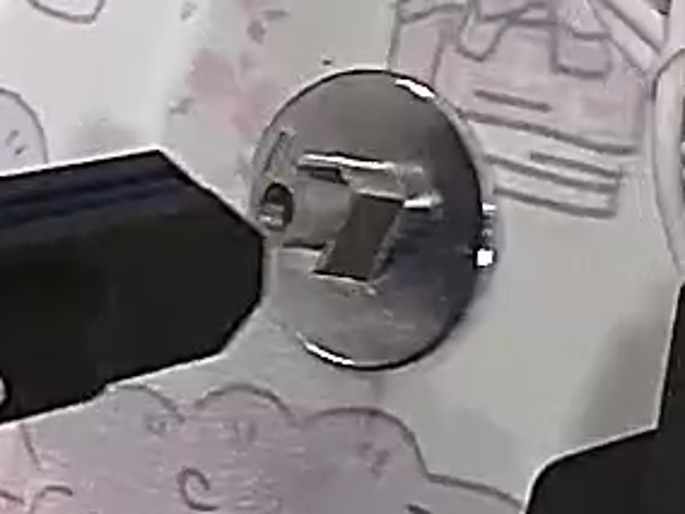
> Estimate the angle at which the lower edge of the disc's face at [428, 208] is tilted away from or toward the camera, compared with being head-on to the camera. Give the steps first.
Normal (right, down, forward): (-0.56, 0.00, -0.83)
Result: Toward the camera by 2°
